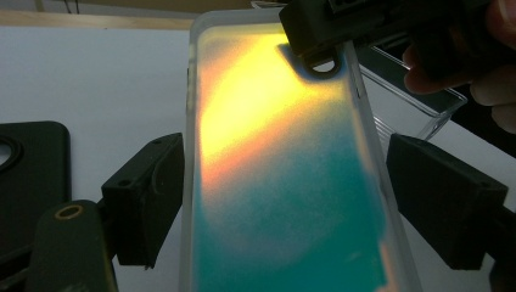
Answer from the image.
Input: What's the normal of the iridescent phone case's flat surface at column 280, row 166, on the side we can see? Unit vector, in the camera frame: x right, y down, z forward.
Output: (-0.03, -0.36, -0.93)
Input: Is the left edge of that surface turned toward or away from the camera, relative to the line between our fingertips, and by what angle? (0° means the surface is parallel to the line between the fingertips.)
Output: Away from the camera by 2 degrees
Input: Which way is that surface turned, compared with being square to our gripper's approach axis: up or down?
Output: Up
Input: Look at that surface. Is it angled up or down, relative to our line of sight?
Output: Up
